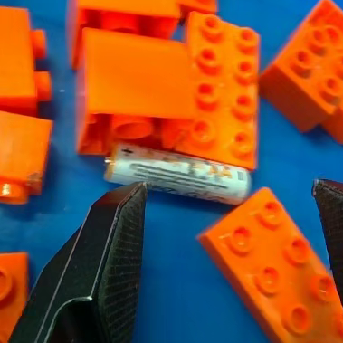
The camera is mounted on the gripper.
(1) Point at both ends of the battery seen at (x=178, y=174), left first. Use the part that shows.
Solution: (x=106, y=157) and (x=249, y=190)
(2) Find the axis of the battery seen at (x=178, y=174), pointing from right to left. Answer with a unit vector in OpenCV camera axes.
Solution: x=-0.94, y=-0.22, z=-0.25
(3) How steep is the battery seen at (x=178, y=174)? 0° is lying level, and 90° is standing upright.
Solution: 2 deg
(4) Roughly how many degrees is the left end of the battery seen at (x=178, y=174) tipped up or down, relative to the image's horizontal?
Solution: 13 deg up
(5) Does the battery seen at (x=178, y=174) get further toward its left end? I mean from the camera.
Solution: no
